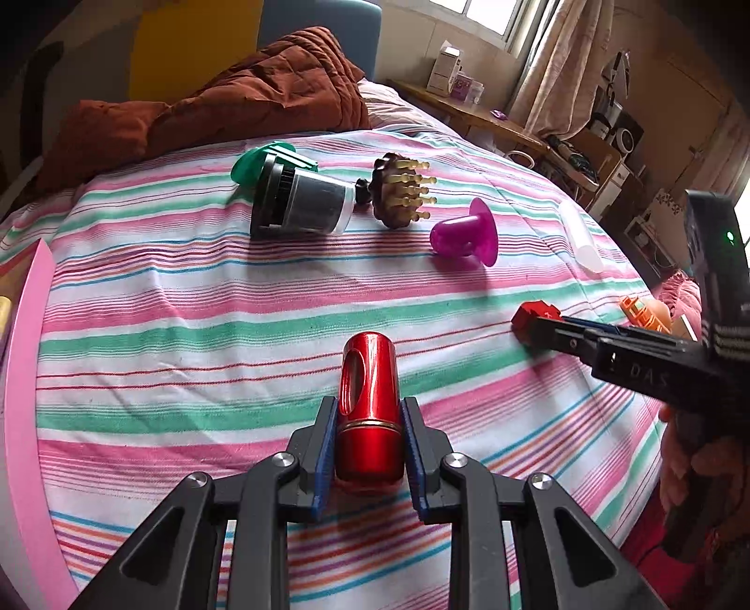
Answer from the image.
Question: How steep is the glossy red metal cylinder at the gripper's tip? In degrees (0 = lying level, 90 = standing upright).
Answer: 4 deg.

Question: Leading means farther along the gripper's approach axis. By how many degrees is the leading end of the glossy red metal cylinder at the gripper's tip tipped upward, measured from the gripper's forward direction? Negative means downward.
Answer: 35

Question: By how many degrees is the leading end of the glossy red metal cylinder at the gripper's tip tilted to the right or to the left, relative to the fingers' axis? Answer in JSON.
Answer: {"direction": "right", "degrees": 1}

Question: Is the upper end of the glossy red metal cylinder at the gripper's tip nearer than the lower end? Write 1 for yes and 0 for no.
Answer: 0

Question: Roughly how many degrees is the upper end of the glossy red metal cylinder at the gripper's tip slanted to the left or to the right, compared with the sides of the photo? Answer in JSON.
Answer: {"direction": "right", "degrees": 1}

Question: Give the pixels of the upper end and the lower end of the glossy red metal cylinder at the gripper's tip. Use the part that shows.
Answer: column 372, row 331 and column 370, row 487

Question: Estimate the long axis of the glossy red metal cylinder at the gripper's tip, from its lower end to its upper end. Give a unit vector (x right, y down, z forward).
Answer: [0.00, -0.71, 0.70]

